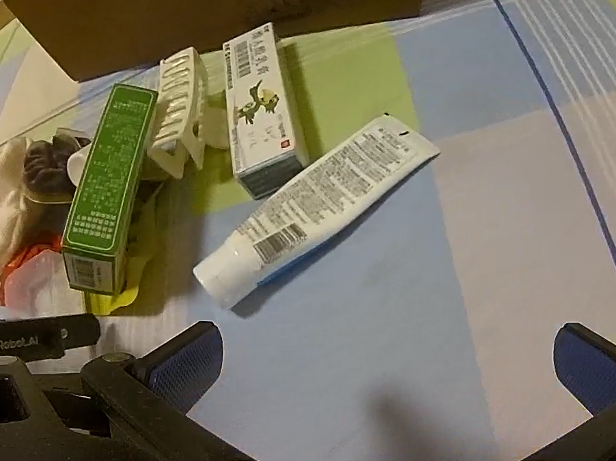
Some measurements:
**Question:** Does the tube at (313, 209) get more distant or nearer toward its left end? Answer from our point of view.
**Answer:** Nearer.

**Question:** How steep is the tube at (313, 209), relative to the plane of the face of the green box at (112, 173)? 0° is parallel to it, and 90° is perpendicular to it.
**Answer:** 20°.

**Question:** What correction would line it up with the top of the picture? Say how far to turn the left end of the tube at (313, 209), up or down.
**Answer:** Turn it 39° up.

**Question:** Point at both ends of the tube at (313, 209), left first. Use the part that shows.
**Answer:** (210, 295) and (418, 124)

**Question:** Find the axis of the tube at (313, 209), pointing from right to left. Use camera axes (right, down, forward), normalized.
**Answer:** [-0.75, 0.62, -0.21]

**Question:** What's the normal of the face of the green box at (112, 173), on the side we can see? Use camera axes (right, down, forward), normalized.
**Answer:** [0.29, -0.48, -0.83]

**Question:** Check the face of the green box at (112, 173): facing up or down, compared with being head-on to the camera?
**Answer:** Up.

